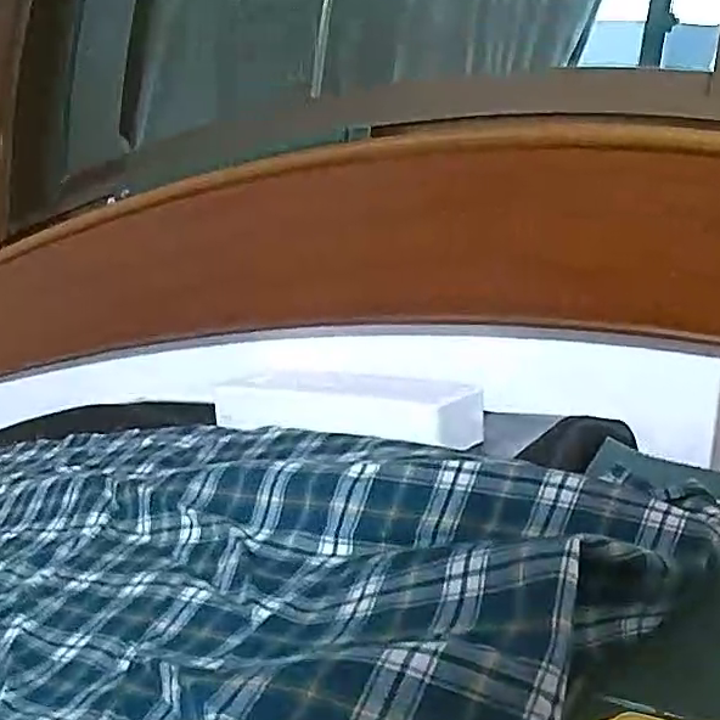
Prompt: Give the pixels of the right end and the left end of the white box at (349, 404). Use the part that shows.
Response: (487, 417) and (211, 398)

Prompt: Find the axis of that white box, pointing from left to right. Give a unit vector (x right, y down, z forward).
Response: [0.71, 0.05, -0.70]

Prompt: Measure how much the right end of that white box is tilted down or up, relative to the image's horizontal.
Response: 4 deg down.

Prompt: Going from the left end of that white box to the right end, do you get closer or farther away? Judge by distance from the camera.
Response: Closer.

